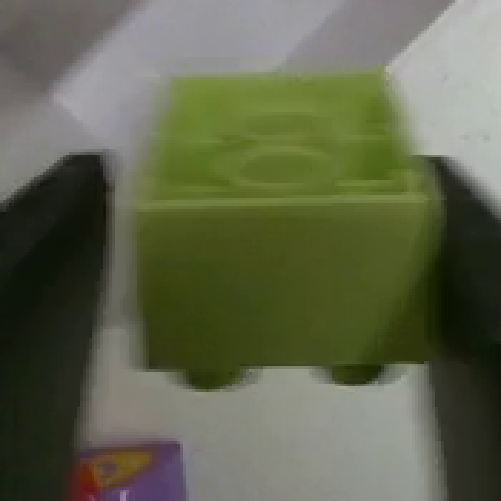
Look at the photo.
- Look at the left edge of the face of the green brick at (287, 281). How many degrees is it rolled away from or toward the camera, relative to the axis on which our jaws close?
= toward by 1 degree
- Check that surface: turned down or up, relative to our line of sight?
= down
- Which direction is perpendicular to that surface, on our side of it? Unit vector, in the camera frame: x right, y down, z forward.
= [-0.02, 0.45, -0.89]
